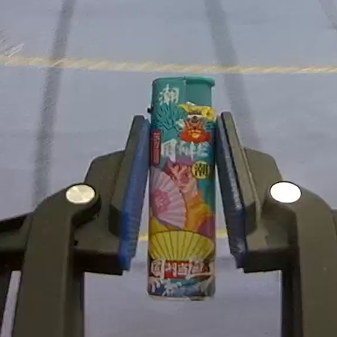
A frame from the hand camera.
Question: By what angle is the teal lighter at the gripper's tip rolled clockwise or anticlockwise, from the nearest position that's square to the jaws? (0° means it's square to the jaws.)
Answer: 1 degree clockwise

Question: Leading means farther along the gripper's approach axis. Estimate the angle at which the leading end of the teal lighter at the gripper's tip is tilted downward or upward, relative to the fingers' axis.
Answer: 47 degrees upward

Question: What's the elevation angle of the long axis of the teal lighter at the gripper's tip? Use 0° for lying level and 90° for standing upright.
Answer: 20 degrees

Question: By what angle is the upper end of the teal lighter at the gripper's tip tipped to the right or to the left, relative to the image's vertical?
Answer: 1 degree to the right

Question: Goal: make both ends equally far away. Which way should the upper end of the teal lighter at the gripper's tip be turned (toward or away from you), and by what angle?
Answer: turn it 3 degrees toward me

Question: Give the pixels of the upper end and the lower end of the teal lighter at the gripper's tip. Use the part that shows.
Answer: (184, 76) and (181, 300)

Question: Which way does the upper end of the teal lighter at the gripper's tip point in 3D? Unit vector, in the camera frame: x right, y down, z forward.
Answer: (0.03, -0.99, 0.11)

